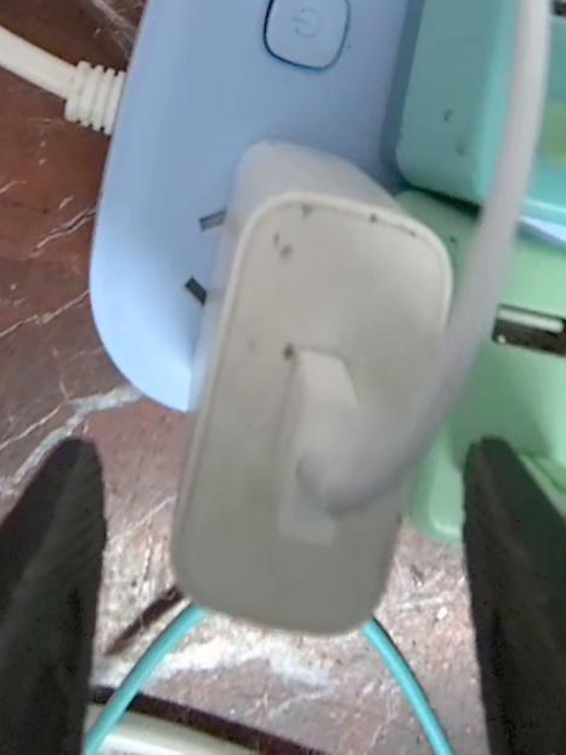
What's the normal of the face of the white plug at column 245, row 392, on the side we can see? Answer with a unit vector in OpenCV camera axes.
x=0.14, y=0.28, z=-0.95
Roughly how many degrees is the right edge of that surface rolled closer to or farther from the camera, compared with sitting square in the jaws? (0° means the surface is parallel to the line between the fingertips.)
Farther from the camera by 8 degrees
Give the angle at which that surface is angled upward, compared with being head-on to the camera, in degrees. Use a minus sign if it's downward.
-17
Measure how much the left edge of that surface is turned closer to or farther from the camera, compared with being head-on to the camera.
Closer to the camera by 6 degrees
